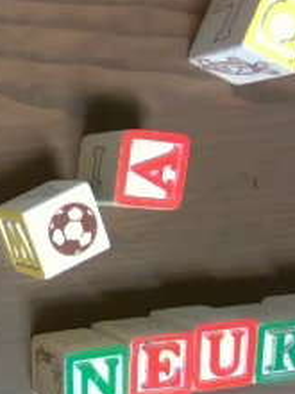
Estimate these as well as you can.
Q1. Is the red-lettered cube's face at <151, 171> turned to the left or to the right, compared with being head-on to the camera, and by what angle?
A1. right by 35°

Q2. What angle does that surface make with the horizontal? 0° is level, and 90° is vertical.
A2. 1°

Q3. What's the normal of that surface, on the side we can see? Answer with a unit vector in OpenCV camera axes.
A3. (0.57, 0.04, -0.82)

